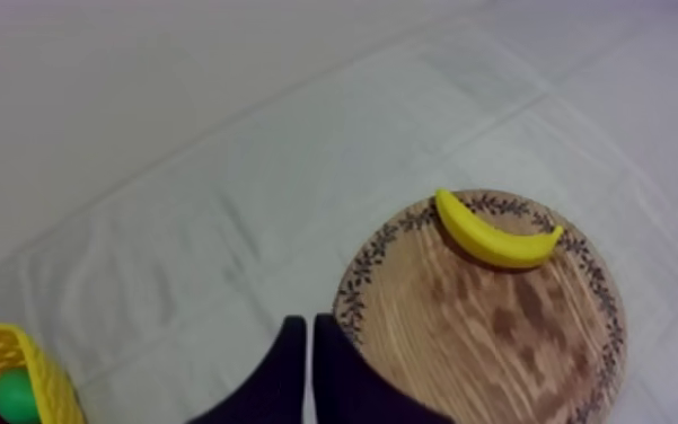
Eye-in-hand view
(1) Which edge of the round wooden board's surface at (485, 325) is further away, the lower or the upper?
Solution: Upper
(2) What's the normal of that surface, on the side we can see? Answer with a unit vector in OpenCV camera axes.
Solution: x=-0.07, y=-0.54, z=-0.84
